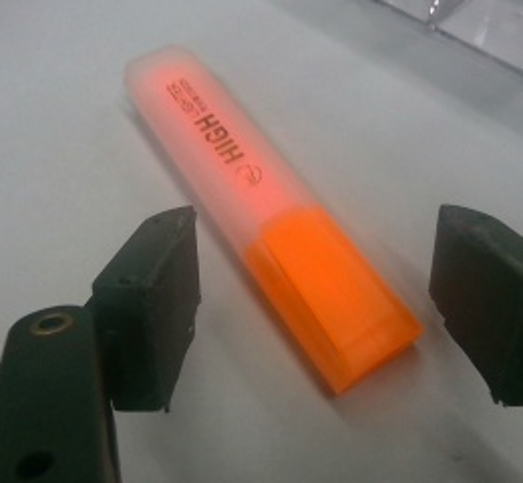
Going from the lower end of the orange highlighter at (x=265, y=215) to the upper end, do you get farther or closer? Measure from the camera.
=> farther
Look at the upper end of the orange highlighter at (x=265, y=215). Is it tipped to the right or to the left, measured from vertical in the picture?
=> left
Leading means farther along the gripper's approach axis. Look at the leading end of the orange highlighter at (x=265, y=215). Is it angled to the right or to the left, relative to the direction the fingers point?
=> left
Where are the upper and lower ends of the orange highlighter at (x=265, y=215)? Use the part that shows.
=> (x=145, y=52) and (x=379, y=368)
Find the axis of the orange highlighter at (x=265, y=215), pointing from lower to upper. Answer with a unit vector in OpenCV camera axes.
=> (-0.51, -0.73, 0.46)
